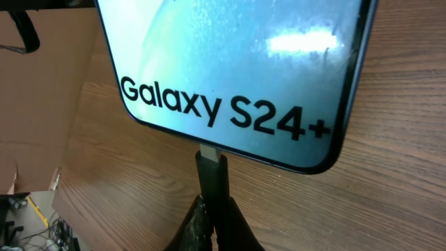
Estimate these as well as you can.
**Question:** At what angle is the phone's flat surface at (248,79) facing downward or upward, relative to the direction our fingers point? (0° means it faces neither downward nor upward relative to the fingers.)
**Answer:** 2 degrees downward.

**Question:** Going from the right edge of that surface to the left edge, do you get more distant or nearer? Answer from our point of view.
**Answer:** More distant.

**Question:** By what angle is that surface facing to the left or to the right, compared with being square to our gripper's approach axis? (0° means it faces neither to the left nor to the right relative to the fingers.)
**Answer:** 26 degrees to the left.

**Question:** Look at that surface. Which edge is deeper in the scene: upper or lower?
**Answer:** The lower edge.

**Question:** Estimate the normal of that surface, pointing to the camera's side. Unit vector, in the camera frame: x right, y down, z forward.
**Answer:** x=-0.44, y=0.40, z=-0.80

